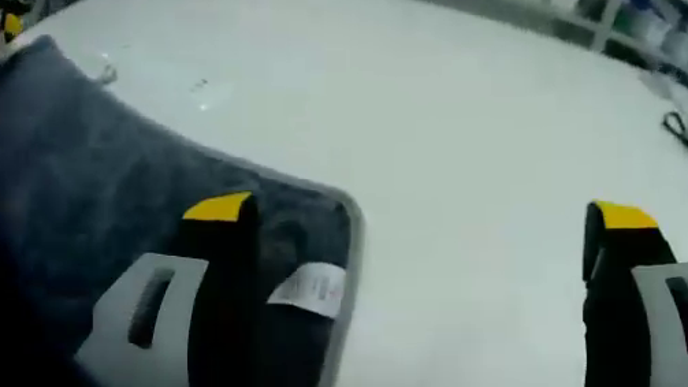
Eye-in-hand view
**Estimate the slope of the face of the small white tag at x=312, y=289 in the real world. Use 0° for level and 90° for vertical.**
5°.

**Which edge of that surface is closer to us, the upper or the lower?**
Lower.

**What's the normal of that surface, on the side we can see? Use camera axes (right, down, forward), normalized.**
[0.12, -0.55, -0.82]

